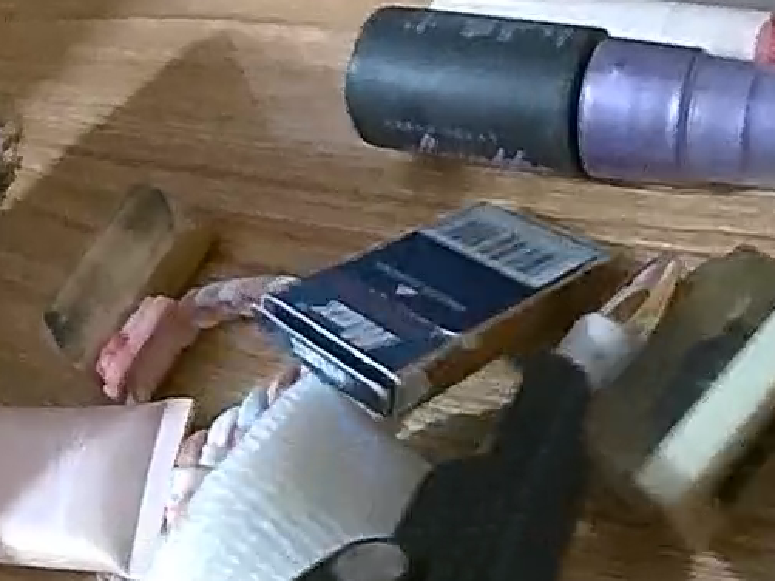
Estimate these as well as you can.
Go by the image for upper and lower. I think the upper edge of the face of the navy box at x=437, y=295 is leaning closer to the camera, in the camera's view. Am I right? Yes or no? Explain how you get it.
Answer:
Normal (right, down, forward): (-0.06, -0.85, -0.52)
Result: No
